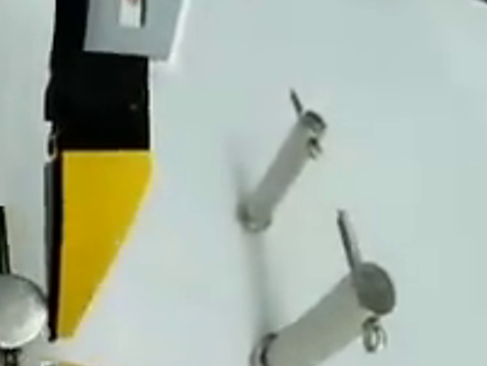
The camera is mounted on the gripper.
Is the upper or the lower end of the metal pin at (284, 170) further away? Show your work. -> Ends: upper (321, 111); lower (245, 227)
Axis, lower to upper (right, down, forward): (0.40, -0.62, -0.68)
Result: Lower
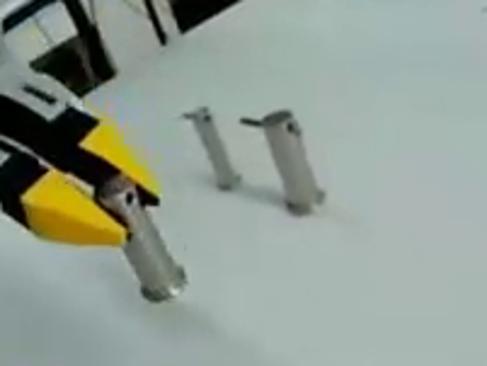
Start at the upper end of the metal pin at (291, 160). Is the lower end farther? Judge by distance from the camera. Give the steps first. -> Ends: lower (309, 212); upper (273, 109)
Axis, upper to lower (right, down, forward): (0.33, 0.81, 0.48)
Result: Yes
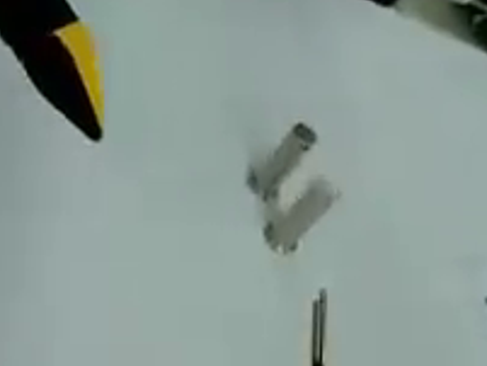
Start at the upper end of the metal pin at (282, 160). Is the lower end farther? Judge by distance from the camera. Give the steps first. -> Ends: lower (254, 192); upper (310, 128)
Axis, upper to lower (right, down, forward): (-0.49, 0.57, 0.66)
Result: Yes
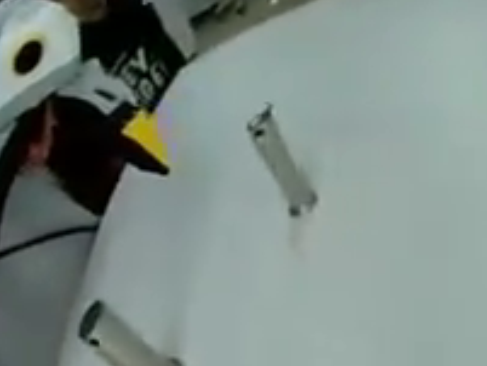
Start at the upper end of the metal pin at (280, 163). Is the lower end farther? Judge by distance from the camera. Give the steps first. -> Ends: lower (309, 211); upper (254, 115)
Axis, upper to lower (right, down, forward): (0.52, 0.68, 0.52)
Result: Yes
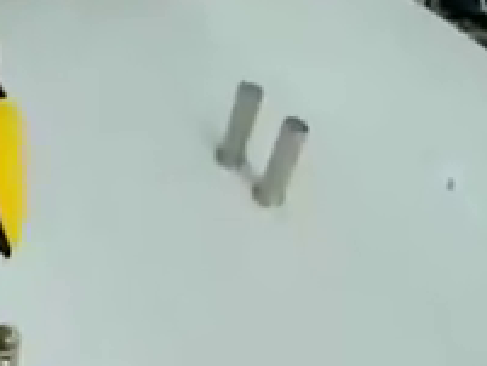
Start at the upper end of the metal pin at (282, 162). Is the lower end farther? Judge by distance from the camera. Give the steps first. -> Ends: lower (264, 205); upper (298, 118)
Axis, upper to lower (right, down, forward): (-0.30, 0.76, 0.58)
Result: Yes
